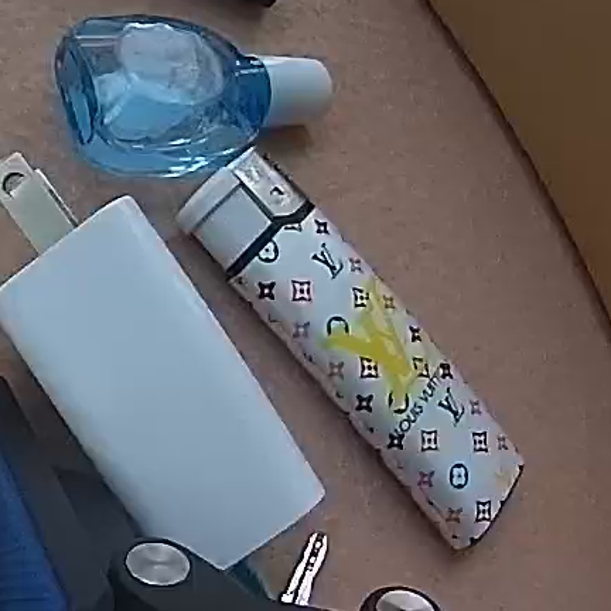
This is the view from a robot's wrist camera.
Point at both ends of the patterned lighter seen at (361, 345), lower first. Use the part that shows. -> (494, 524) and (213, 174)
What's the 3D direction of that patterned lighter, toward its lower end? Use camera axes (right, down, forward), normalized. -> x=0.67, y=0.74, z=0.07
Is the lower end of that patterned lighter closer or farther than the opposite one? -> Farther
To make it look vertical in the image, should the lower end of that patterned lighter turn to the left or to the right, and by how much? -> Turn it left by 39°
